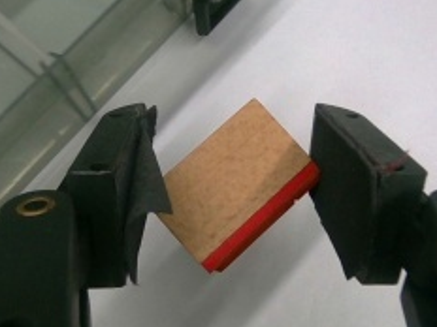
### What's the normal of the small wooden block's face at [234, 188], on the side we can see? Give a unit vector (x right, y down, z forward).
(0.00, -0.20, -0.98)

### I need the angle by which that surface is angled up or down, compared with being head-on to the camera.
8 deg up

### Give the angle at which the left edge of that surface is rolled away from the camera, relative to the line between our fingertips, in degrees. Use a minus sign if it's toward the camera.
1

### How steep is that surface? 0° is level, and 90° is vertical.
5 deg

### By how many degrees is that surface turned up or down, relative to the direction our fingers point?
29 deg up

